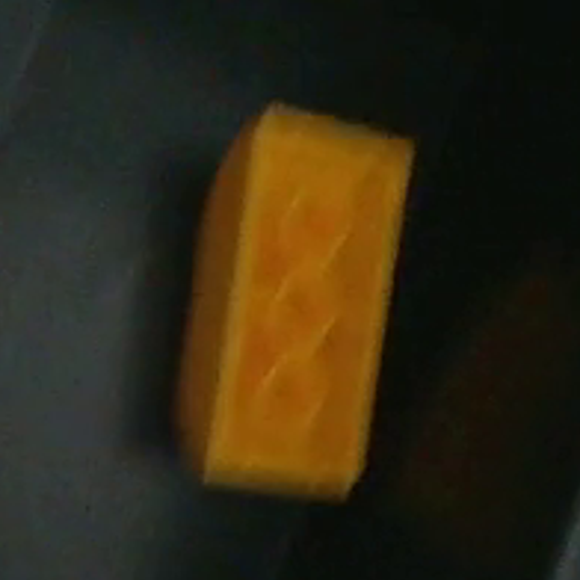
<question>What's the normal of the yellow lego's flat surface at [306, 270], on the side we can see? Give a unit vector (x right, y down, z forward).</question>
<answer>x=0.41, y=0.02, z=-0.91</answer>
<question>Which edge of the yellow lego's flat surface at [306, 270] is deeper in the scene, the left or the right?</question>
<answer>right</answer>
